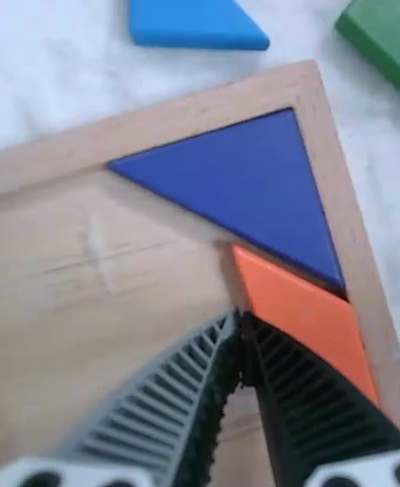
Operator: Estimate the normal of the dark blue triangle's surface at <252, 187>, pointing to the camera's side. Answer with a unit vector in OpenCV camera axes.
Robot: x=-0.02, y=0.05, z=-1.00
